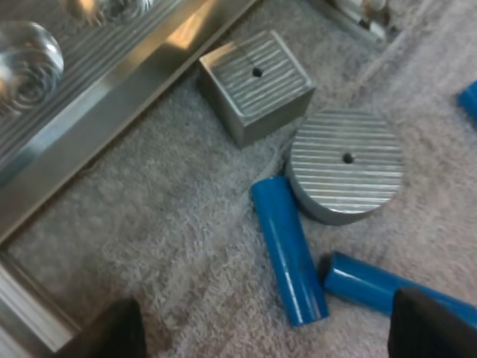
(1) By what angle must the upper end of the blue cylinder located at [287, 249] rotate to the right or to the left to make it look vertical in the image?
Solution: turn it 18° right
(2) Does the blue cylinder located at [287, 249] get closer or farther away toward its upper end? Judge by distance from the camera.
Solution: farther away
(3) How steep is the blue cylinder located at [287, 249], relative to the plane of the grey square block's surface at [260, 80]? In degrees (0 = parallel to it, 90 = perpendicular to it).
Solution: 1°
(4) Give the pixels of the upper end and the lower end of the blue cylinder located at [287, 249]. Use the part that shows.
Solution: [266, 179] and [311, 322]
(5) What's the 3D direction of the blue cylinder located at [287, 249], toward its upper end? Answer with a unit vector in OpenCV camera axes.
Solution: (-0.27, -0.91, 0.32)
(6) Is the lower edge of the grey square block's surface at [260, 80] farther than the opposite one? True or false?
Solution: false
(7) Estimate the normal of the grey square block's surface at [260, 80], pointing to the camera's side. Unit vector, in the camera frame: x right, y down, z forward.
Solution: (0.01, -0.32, -0.95)
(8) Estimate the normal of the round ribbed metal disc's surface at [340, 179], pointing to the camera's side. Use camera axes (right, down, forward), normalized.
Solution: (0.00, -0.31, -0.95)
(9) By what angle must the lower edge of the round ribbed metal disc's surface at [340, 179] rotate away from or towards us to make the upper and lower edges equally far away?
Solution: turn it 19° away from us
